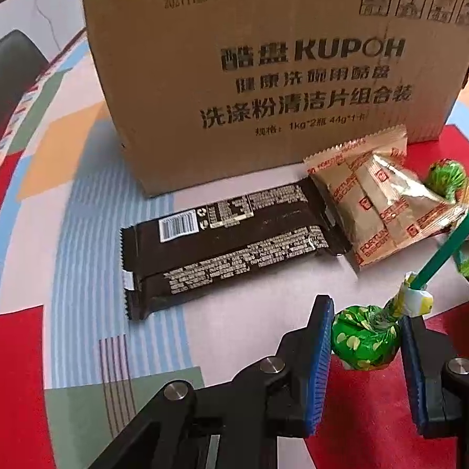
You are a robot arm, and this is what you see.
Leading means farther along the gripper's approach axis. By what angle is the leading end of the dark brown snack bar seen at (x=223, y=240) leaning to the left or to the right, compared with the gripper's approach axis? 62 deg right.
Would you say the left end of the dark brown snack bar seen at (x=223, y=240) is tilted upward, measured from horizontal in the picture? No.
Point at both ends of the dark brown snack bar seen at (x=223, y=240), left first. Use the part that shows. (x=114, y=280) and (x=335, y=202)
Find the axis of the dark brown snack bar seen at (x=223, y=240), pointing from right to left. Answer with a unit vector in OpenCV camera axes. [-0.95, 0.32, -0.02]
